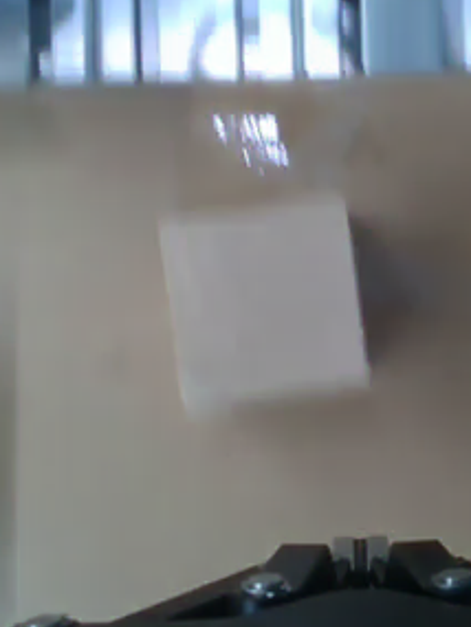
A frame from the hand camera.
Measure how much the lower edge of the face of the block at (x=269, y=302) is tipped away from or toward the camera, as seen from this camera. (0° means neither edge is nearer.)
toward by 2 degrees
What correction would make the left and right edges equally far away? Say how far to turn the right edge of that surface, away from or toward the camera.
turn it away from the camera by 4 degrees
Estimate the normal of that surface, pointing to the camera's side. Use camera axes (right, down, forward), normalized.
x=-0.10, y=-0.02, z=-1.00
